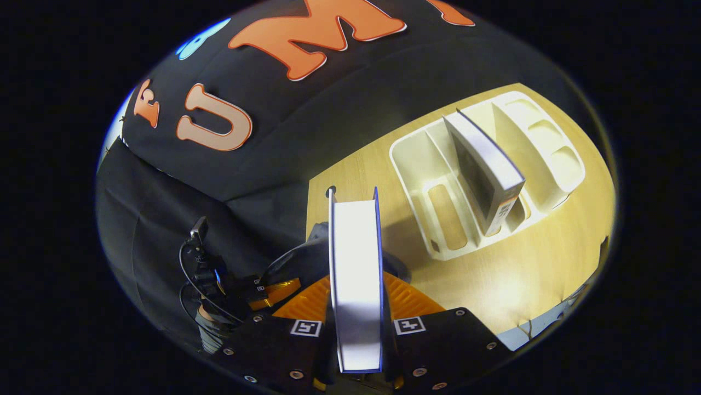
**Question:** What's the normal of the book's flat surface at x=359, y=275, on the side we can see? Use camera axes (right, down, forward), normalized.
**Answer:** x=-0.06, y=-0.41, z=-0.91

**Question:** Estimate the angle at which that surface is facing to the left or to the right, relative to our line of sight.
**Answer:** 0 degrees

